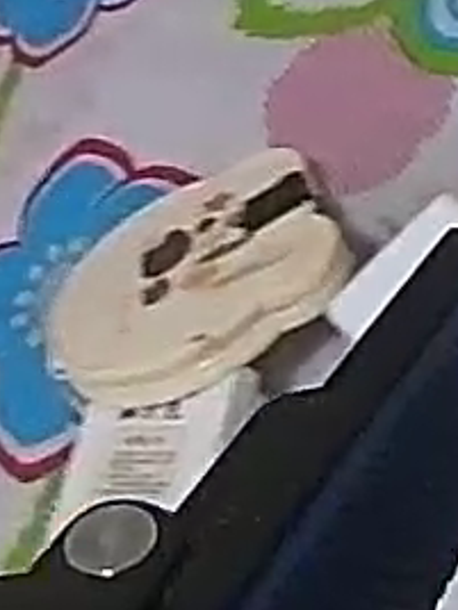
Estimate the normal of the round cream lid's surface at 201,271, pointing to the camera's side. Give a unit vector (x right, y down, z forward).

(-0.48, -0.73, -0.48)

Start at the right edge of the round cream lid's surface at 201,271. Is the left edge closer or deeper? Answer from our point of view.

Deeper.

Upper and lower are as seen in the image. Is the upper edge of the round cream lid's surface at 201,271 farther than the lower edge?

Yes.

